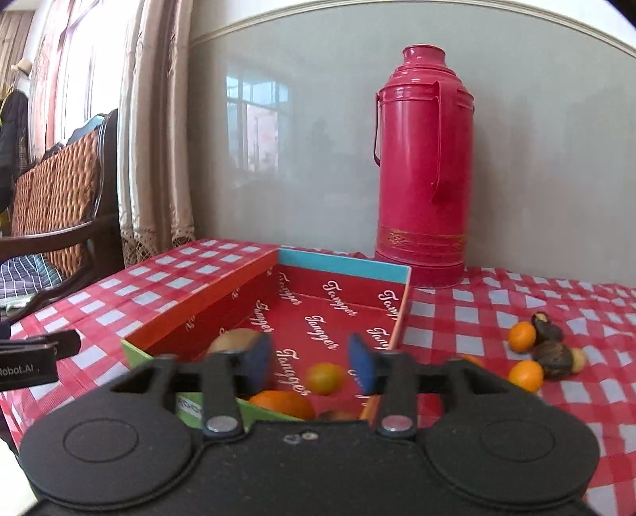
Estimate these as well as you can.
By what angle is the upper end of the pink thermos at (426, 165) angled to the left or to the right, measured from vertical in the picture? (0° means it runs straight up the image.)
0 degrees
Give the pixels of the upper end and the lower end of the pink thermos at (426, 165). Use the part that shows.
(420, 44) and (419, 287)
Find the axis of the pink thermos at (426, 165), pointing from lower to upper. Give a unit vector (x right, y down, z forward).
[-0.04, -0.94, -0.34]
